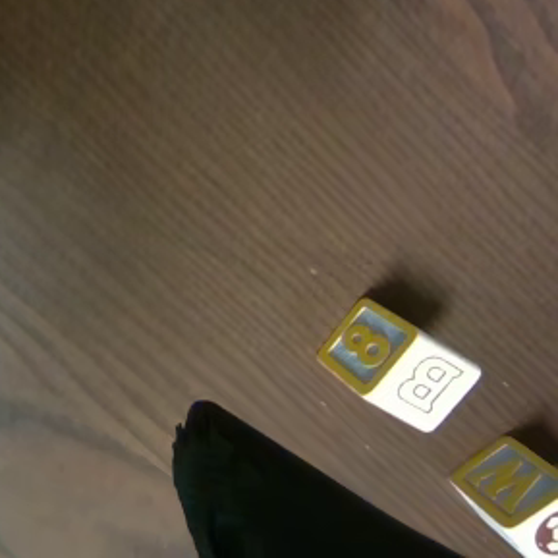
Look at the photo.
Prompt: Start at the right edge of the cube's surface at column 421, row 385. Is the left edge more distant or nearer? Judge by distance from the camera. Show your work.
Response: Normal (right, down, forward): [0.45, 0.34, -0.82]
Result: nearer

